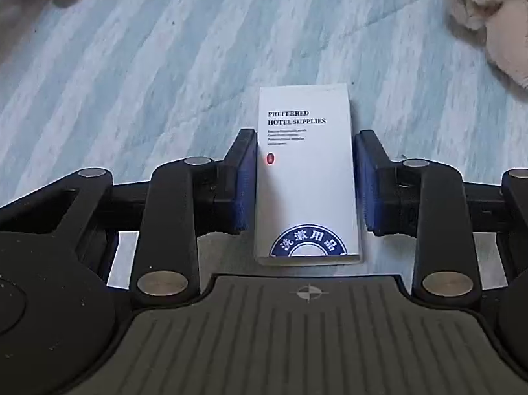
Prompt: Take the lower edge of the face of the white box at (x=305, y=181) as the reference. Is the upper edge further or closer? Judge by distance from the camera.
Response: Further.

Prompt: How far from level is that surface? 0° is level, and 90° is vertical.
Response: 1 degree.

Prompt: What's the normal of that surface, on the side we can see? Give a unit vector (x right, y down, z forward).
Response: (-0.12, -0.27, -0.95)

